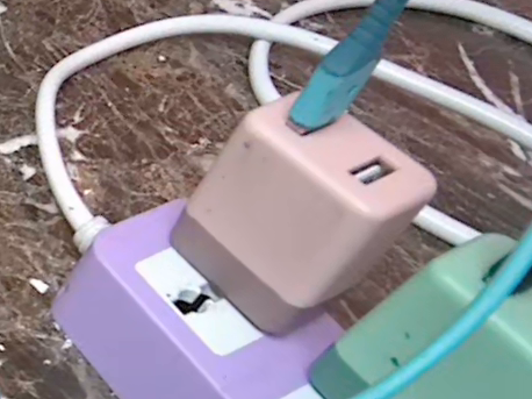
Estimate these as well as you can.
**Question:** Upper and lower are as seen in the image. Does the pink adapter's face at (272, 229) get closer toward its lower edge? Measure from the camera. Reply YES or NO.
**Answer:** NO

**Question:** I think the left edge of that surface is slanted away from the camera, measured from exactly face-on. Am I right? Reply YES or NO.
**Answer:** YES

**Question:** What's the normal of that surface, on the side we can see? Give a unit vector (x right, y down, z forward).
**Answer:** x=-0.53, y=0.30, z=-0.79

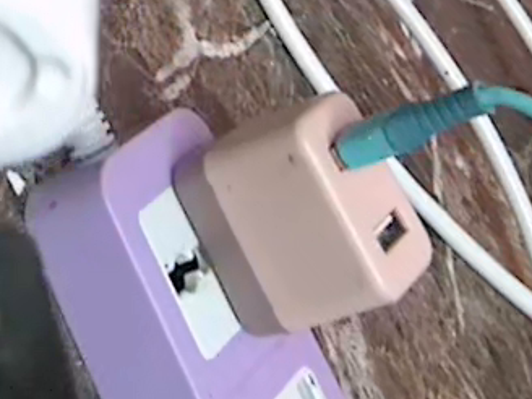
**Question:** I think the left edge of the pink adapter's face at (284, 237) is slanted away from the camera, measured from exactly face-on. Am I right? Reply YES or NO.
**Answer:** YES

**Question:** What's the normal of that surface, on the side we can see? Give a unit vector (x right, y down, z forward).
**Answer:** x=-0.53, y=0.40, z=-0.75

